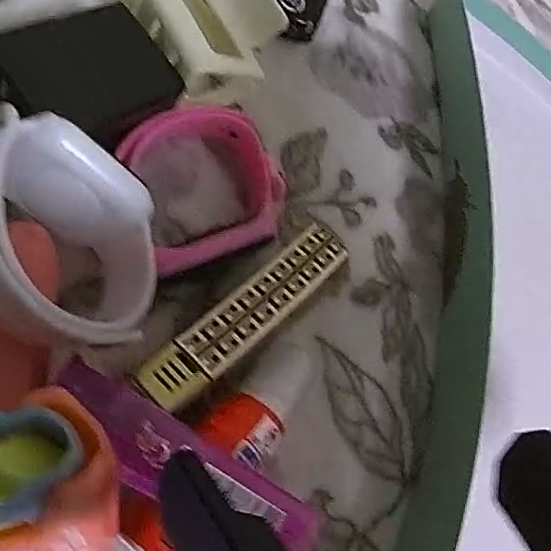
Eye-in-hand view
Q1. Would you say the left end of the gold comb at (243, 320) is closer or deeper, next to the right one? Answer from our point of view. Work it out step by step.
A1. Ends: left (147, 404); right (334, 231)
Axis, right to left (right, down, forward): (-0.62, 0.55, -0.56)
Result: Closer

